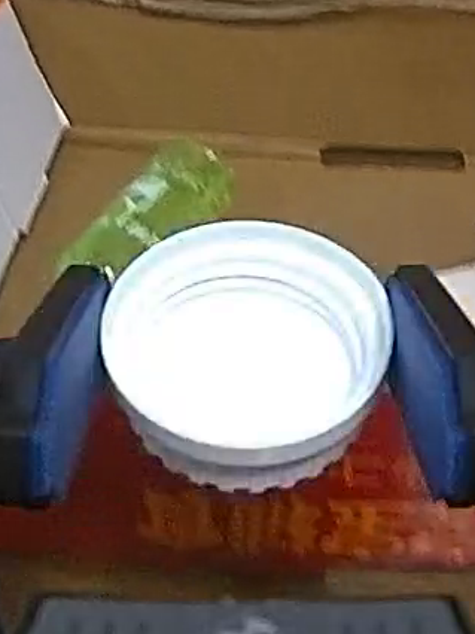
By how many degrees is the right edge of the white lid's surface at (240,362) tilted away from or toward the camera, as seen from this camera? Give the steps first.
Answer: Normal (right, down, forward): [0.01, -0.43, -0.90]
Result: 1 degree away from the camera
